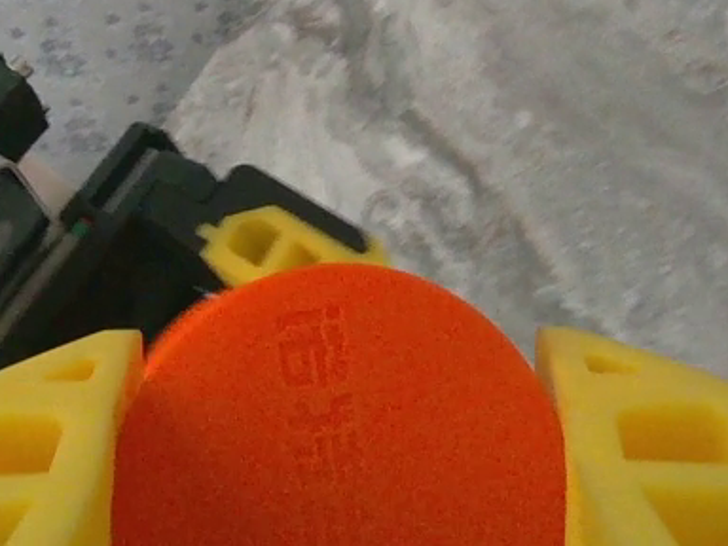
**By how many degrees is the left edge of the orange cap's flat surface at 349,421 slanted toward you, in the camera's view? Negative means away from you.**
1

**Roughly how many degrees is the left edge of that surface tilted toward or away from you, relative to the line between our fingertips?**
0 degrees

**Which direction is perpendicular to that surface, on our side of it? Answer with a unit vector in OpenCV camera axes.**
[0.04, -0.20, -0.98]

